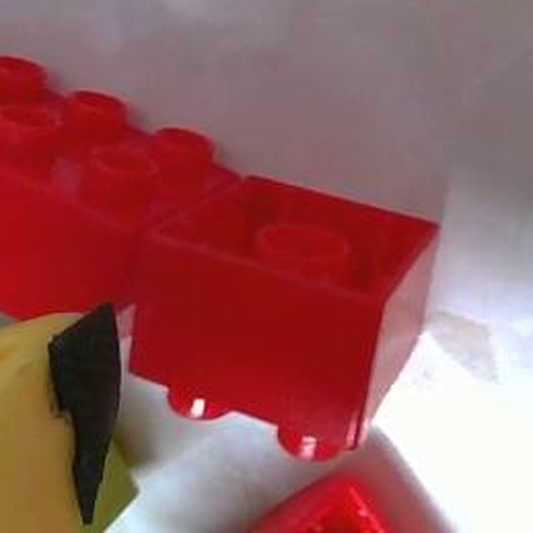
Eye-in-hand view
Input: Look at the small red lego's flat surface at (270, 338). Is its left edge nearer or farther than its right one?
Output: farther
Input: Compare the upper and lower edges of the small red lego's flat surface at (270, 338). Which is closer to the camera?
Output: upper
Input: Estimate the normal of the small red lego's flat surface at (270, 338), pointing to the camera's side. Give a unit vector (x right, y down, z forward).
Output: x=-0.39, y=0.29, z=-0.87
